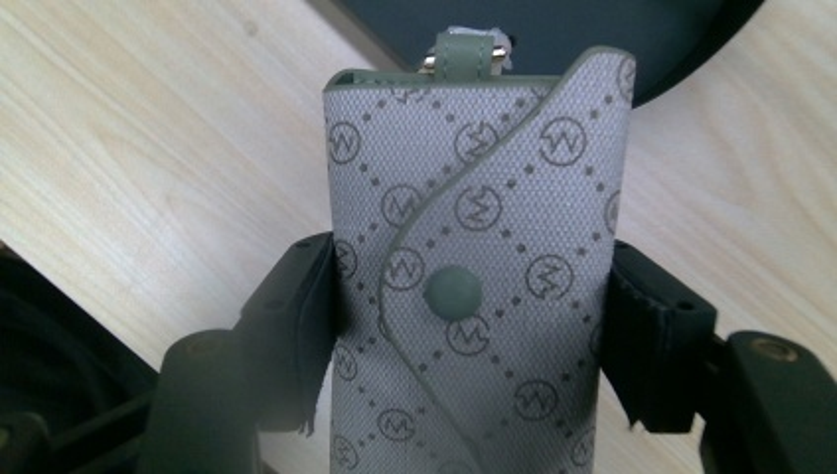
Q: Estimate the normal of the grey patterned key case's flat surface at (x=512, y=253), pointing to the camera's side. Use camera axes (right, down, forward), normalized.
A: [-0.16, 0.18, -0.97]
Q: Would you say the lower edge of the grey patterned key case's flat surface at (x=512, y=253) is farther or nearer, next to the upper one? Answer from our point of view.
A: Farther
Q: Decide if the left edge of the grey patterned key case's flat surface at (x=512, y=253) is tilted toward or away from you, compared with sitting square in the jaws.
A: Away
